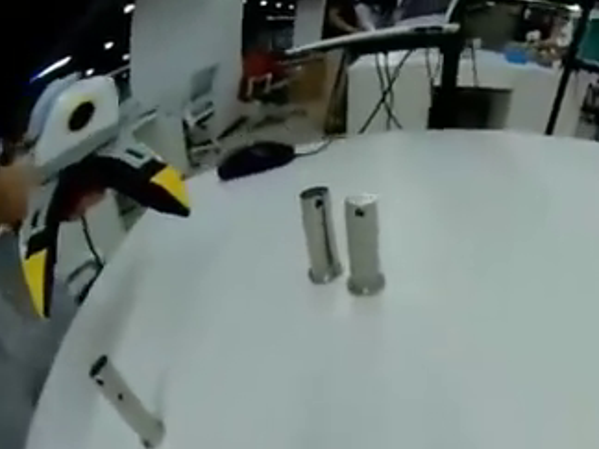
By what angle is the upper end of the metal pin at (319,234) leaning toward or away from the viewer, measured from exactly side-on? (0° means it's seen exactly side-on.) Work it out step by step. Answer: Ends: upper (313,187); lower (327,282)
Axis, lower to upper (right, down, forward): (-0.21, -0.89, -0.41)
Result: Toward by 27 degrees.
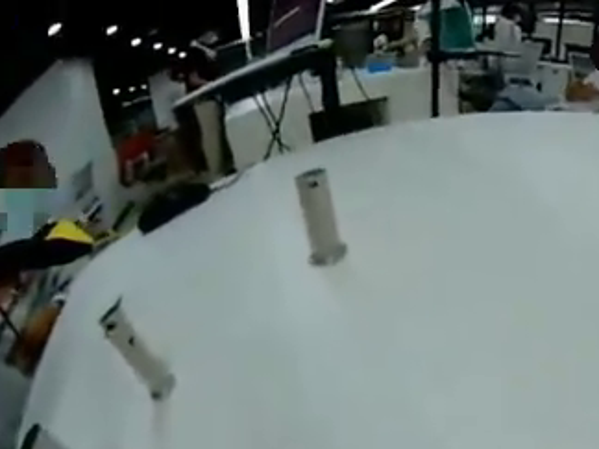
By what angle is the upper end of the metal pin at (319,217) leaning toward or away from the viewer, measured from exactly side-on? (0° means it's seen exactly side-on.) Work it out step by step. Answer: Ends: upper (310,170); lower (330,264)
Axis, lower to upper (right, down, forward): (-0.26, -0.89, -0.37)
Result: Toward by 22 degrees.
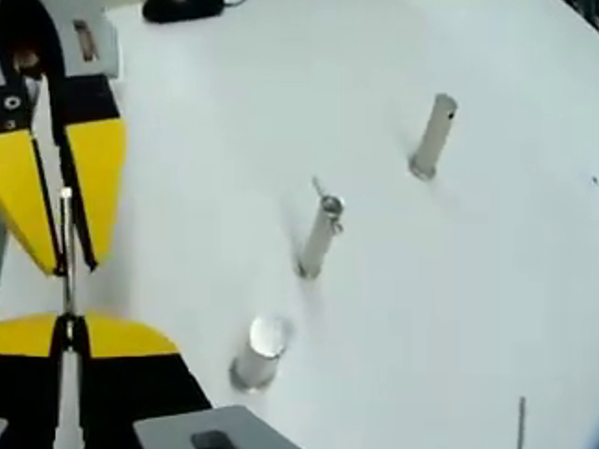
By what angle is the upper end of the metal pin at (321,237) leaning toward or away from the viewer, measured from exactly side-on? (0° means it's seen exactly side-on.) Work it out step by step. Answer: Ends: upper (336,196); lower (303,277)
Axis, lower to upper (right, down, forward): (0.18, -0.58, -0.79)
Result: Toward by 54 degrees.
